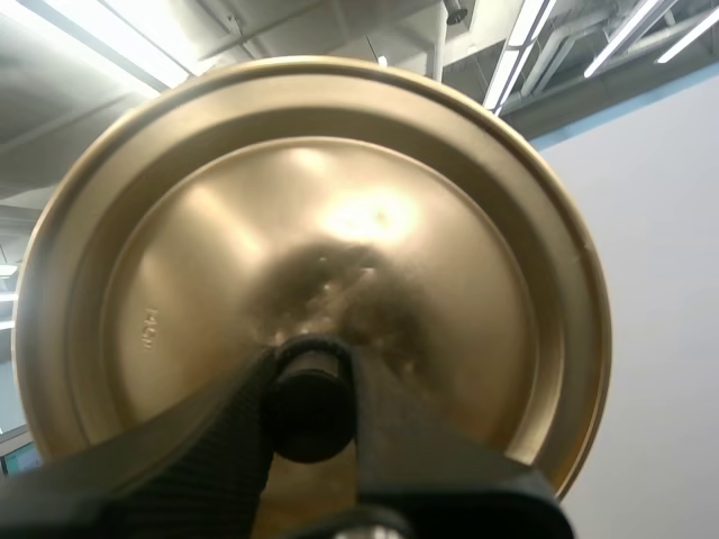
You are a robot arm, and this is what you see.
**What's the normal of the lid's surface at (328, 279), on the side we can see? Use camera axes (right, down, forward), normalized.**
(0.00, 0.08, -1.00)

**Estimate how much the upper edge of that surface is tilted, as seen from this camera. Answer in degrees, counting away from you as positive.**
-6

